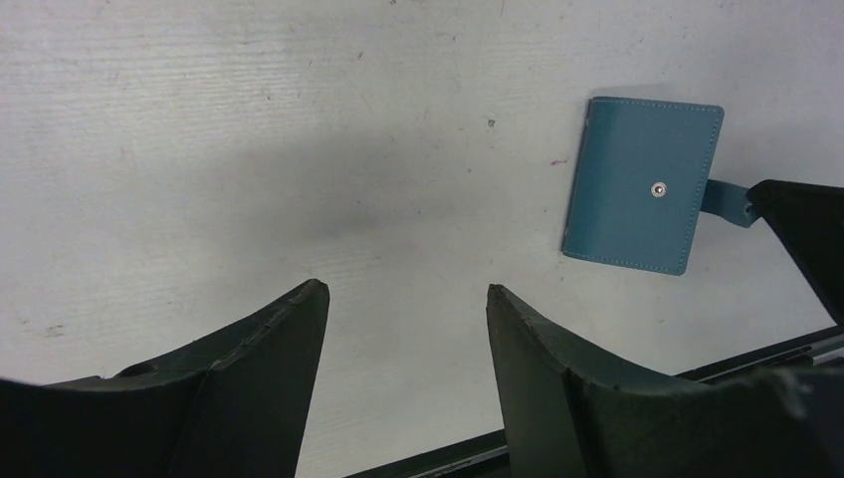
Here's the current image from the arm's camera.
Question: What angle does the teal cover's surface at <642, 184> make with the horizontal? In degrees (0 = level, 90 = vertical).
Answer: 31 degrees

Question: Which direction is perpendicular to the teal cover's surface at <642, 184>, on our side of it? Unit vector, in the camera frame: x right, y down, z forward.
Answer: [-0.20, 0.20, -0.96]

